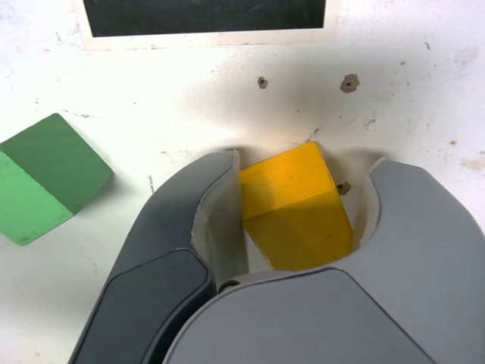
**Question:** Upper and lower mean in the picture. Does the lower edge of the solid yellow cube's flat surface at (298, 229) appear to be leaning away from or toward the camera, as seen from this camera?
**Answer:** away

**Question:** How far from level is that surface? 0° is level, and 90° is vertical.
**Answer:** 8°

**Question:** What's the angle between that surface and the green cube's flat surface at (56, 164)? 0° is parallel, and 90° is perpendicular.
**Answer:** 85°

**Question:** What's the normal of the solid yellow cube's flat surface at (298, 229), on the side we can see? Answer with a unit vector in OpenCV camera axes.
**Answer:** (-0.05, 0.40, -0.92)

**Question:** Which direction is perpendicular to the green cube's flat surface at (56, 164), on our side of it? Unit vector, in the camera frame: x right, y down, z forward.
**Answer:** (0.84, -0.43, -0.33)

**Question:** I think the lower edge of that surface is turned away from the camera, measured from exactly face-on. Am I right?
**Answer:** no

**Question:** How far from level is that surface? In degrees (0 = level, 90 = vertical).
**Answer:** 89°

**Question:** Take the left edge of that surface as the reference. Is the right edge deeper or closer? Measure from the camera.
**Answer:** deeper

